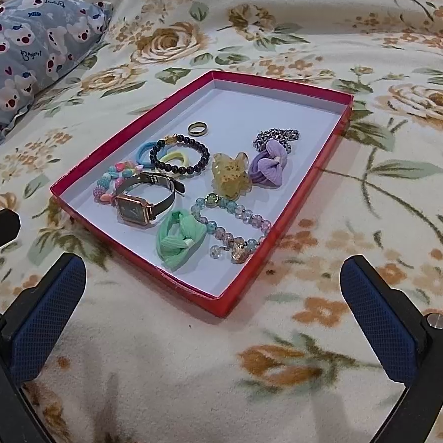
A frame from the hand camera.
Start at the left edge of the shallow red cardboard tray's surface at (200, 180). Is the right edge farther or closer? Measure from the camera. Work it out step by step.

Normal (right, down, forward): [-0.12, -0.64, -0.75]
Result: Closer

